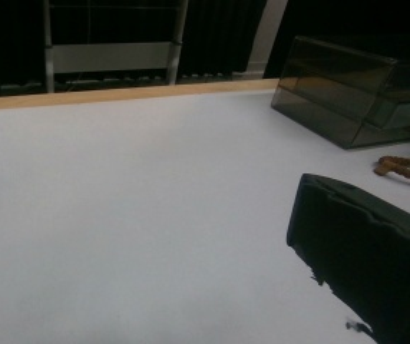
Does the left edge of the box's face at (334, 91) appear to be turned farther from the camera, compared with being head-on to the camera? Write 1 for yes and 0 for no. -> 1
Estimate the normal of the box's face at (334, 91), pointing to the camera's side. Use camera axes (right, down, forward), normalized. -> x=-0.82, y=0.12, z=-0.56
